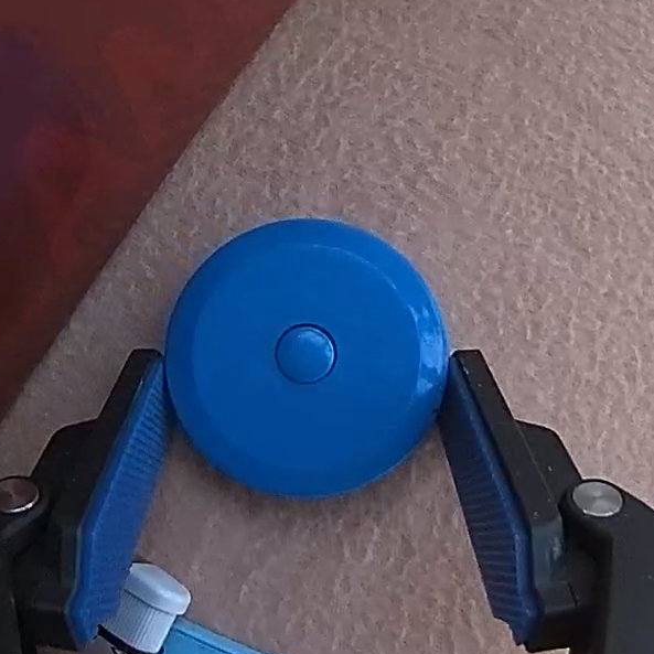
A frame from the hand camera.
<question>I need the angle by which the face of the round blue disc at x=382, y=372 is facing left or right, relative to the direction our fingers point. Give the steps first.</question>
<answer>Normal (right, down, forward): [0.02, -0.05, -1.00]
Fingers: [-0.03, -0.44, 0.90]
Result: left by 1°</answer>
